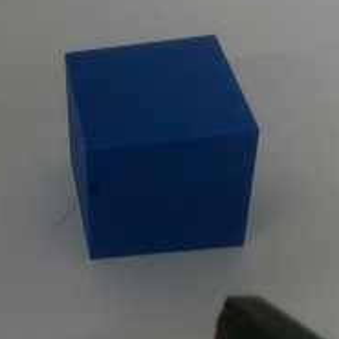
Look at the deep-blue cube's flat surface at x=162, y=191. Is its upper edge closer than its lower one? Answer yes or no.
yes

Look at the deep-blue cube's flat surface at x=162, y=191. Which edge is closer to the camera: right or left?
left

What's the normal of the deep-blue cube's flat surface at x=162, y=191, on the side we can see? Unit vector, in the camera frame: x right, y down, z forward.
x=0.19, y=0.69, z=-0.70

